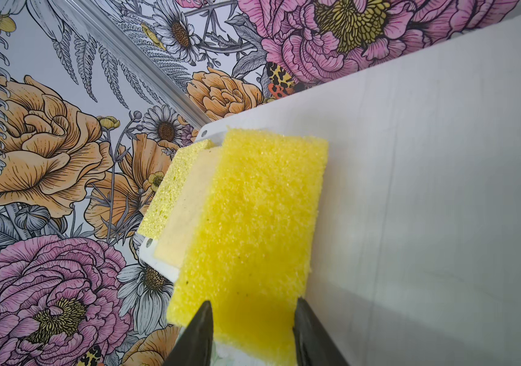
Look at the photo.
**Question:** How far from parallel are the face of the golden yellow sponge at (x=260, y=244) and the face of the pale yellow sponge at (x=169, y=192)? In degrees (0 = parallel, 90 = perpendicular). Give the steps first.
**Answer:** Normal (right, down, forward): x=-0.09, y=-0.39, z=-0.92
Other normal: x=-0.58, y=-0.50, z=-0.64
Result: 33°

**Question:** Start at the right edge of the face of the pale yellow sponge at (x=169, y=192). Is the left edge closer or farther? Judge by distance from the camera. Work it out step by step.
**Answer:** Normal (right, down, forward): x=-0.58, y=-0.50, z=-0.64
Result: Farther

